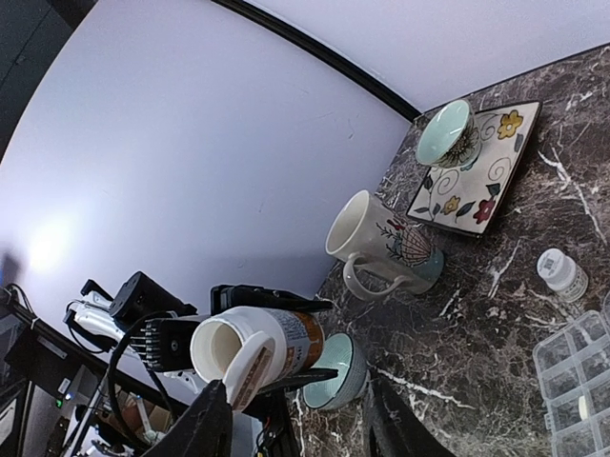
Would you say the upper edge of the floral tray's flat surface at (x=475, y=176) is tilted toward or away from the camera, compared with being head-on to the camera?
Away.

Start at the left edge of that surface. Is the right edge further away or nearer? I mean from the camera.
Nearer.

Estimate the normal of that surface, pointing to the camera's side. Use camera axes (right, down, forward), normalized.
[-0.84, -0.50, -0.20]

